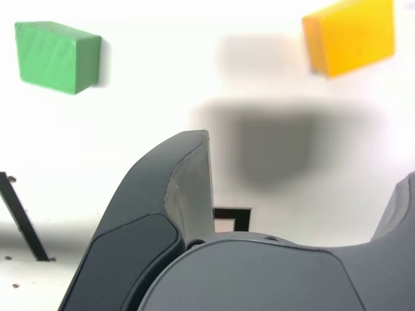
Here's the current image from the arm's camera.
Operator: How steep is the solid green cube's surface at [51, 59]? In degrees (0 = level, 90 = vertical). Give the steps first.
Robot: Normal (right, down, forward): (-0.03, 0.48, -0.88)
Up: (-0.05, 0.50, -0.86)
Result: 2 degrees
